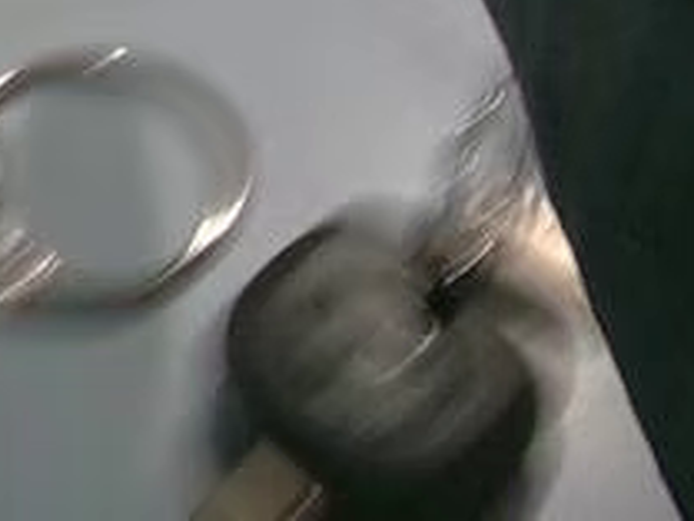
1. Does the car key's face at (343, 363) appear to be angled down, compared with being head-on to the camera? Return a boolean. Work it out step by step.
Normal (right, down, forward): [-0.01, -0.62, -0.78]
Result: False
